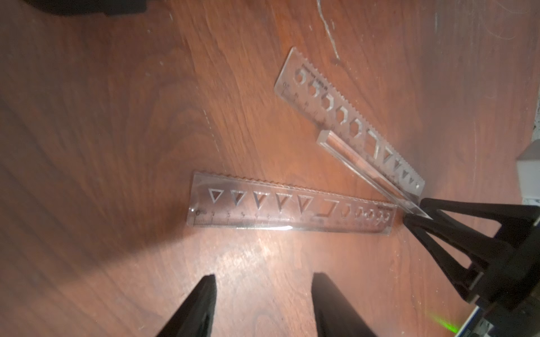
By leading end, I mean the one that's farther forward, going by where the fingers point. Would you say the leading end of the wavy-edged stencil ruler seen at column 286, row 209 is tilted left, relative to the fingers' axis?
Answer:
No
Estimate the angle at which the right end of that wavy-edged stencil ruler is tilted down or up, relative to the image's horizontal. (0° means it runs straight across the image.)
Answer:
Down by 6 degrees
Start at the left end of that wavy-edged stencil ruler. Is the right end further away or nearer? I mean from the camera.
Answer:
Further away
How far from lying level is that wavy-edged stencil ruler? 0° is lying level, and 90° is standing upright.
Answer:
0 degrees
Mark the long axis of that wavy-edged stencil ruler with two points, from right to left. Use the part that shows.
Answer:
column 396, row 221 and column 189, row 199
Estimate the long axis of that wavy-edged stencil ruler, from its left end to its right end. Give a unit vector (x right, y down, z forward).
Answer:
x=0.87, y=0.17, z=0.46
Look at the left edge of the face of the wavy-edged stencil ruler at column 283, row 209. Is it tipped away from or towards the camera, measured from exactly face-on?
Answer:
Towards
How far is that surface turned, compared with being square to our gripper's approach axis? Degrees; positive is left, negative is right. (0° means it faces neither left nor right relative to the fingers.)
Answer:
-26
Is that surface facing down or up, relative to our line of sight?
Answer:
Down
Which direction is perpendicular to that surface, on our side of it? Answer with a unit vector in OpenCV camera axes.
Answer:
x=0.43, y=0.16, z=-0.89
